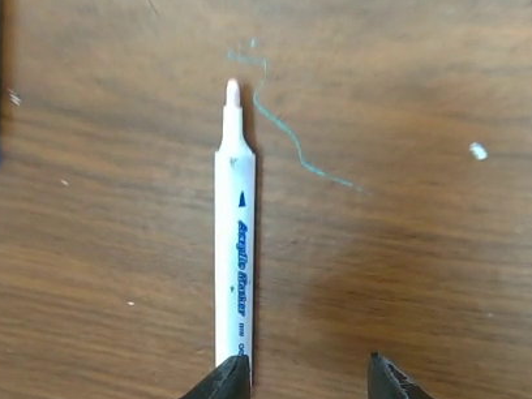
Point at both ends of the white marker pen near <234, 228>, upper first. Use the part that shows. <231, 80> and <237, 367>
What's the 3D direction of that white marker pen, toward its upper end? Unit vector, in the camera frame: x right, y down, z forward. (0.01, -0.98, -0.21)
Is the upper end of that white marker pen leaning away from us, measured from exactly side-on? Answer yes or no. No.
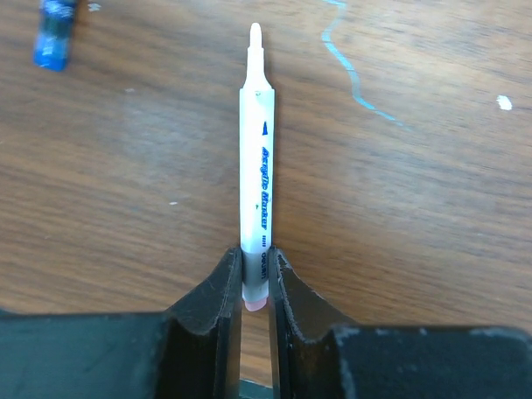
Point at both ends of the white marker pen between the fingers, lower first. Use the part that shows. <256, 310> and <256, 23>
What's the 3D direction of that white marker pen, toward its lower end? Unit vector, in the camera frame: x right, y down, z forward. (-0.01, 0.97, 0.25)
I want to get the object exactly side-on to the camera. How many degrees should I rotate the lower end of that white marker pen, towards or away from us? Turn it 12 degrees towards us.
